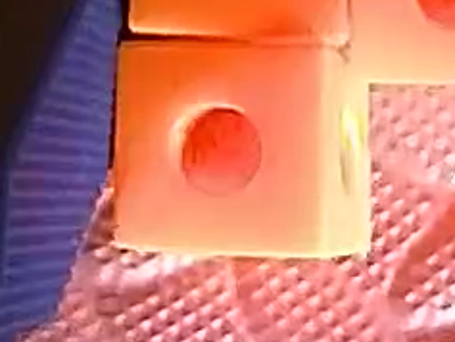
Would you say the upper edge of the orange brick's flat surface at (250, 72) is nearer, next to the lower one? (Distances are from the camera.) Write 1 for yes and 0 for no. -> 1
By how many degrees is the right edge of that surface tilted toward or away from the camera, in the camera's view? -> toward by 9°
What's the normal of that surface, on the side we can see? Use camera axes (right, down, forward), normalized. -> x=-0.17, y=0.35, z=-0.92
